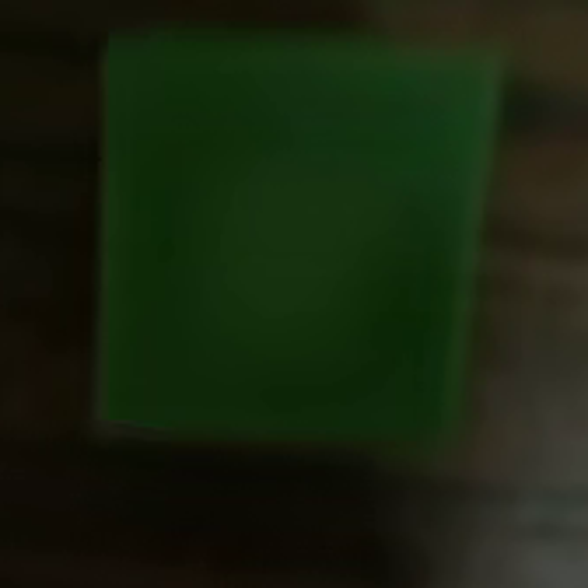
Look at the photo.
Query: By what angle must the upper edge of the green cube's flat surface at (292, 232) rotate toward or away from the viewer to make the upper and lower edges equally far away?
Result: Turn it 2° away from the viewer.
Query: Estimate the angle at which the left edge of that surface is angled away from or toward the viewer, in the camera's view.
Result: 7° toward the viewer.
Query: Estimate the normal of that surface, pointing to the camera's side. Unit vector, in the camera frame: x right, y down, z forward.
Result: [0.12, 0.08, -0.99]
